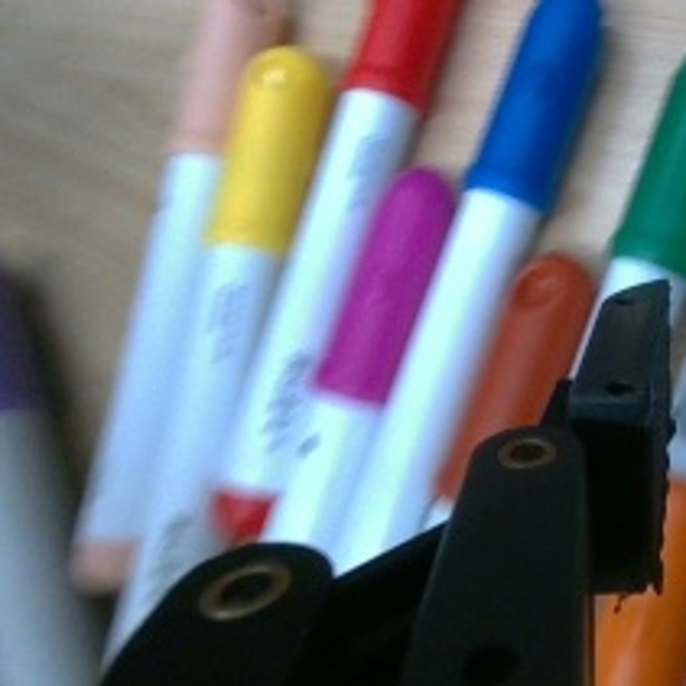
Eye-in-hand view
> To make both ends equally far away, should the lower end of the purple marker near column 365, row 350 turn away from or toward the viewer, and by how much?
Turn it toward the viewer by 3°
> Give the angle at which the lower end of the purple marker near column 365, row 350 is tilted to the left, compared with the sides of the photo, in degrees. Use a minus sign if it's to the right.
19
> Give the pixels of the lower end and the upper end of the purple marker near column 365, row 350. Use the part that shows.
column 299, row 548 and column 427, row 169
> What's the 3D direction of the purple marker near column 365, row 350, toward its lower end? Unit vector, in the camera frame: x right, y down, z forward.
(-0.29, 0.96, 0.04)
